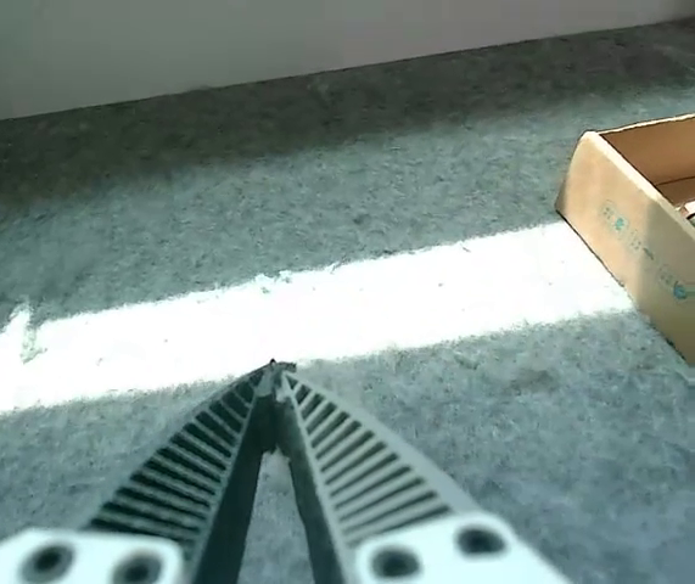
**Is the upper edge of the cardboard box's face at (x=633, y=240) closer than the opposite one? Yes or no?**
yes

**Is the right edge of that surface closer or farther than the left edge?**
closer

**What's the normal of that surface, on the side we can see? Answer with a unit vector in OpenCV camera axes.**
x=-0.96, y=0.22, z=-0.19

